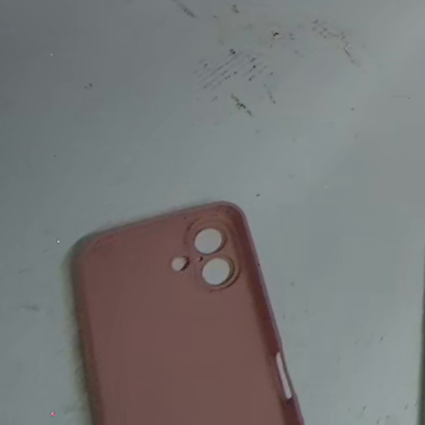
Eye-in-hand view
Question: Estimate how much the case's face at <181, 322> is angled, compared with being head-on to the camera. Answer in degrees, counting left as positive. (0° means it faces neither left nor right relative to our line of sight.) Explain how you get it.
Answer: Normal (right, down, forward): [0.31, -0.54, -0.78]
Result: -19

